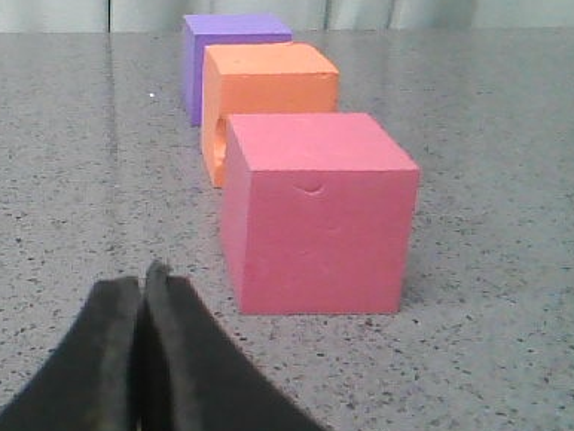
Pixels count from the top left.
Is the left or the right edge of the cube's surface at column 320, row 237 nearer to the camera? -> the left edge
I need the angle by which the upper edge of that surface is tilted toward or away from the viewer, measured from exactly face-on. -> 29° toward the viewer
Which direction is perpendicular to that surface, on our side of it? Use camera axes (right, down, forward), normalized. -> [0.18, 0.45, -0.87]
